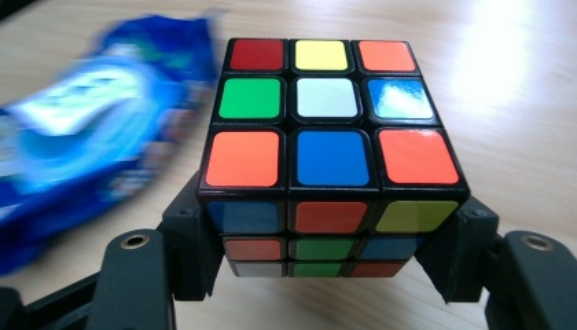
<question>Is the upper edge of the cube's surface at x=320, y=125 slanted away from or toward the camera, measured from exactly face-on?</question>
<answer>Away</answer>
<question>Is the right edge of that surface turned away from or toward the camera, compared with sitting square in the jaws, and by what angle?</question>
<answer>0 degrees</answer>
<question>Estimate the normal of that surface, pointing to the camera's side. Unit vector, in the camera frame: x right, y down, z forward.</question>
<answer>[-0.01, -0.53, -0.85]</answer>
